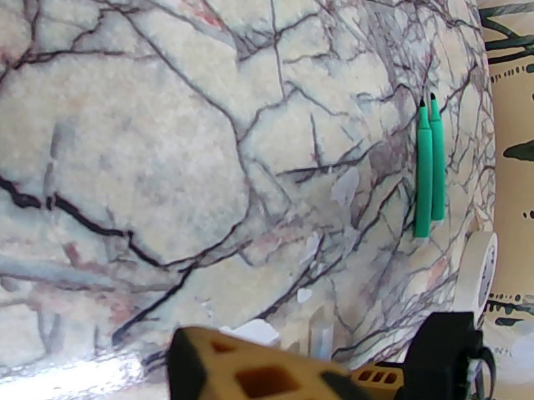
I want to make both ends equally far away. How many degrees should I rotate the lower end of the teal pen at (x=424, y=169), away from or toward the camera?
turn it 2° toward the camera
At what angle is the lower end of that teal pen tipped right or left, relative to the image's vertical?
0°
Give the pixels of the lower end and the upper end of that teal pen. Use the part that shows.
(x=421, y=237) and (x=422, y=101)
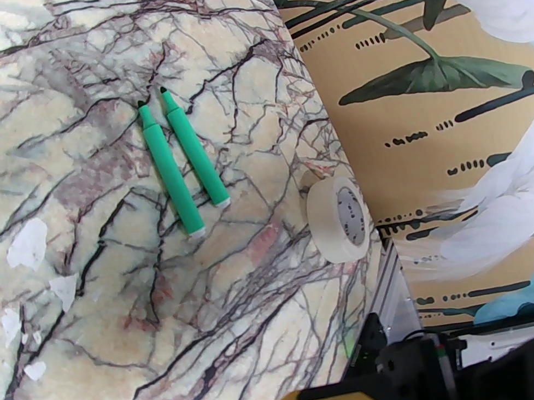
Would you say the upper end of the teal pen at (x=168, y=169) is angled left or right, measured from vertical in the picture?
left
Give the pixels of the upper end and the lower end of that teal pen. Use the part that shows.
(x=140, y=101) and (x=200, y=237)
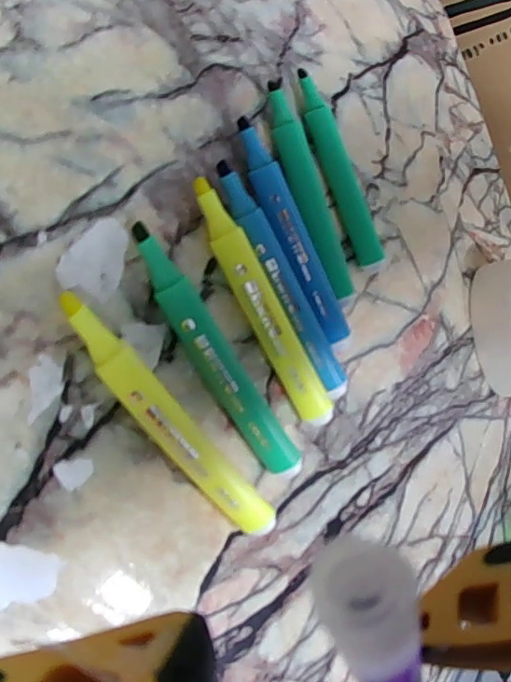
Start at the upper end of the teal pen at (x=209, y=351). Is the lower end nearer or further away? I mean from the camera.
further away
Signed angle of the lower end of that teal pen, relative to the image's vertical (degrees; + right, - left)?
32
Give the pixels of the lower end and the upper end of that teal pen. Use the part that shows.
(x=290, y=475) and (x=135, y=223)
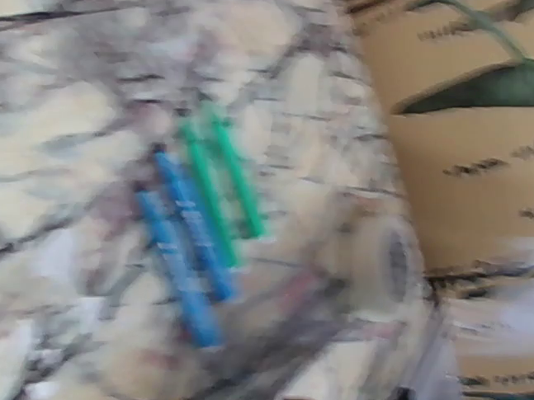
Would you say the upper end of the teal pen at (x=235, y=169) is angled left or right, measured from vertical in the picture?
left
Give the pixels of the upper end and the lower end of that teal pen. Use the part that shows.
(x=208, y=101) and (x=261, y=236)
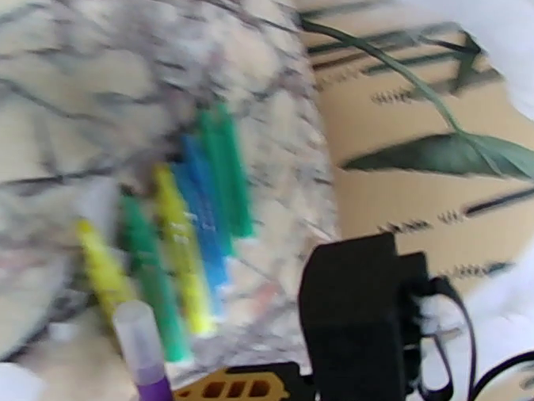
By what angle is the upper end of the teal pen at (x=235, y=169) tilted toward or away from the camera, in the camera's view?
3° toward
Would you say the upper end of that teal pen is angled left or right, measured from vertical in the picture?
left
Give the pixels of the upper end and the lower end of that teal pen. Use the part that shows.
(x=222, y=101) and (x=246, y=237)
